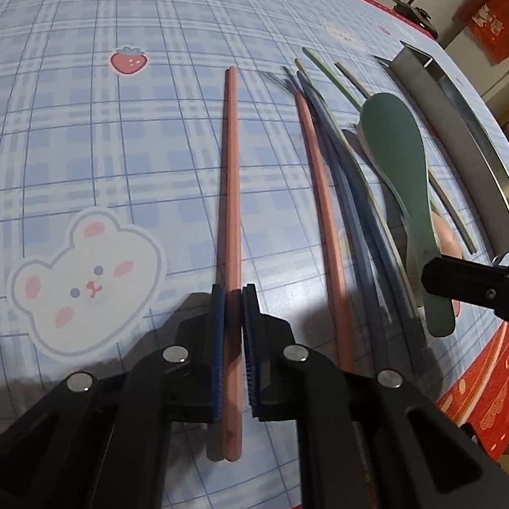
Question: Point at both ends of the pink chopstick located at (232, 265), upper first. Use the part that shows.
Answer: (231, 66) and (233, 461)

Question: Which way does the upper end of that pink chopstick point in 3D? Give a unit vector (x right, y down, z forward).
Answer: x=-0.03, y=-0.94, z=0.34

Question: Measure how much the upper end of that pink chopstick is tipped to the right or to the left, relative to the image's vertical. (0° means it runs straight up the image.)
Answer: 0°

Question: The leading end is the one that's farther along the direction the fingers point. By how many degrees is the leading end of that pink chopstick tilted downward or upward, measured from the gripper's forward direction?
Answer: 48° up

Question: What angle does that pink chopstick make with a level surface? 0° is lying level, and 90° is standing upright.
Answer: 1°

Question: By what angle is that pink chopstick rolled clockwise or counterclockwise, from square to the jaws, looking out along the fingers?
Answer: 0°

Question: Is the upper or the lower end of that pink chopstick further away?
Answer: Upper

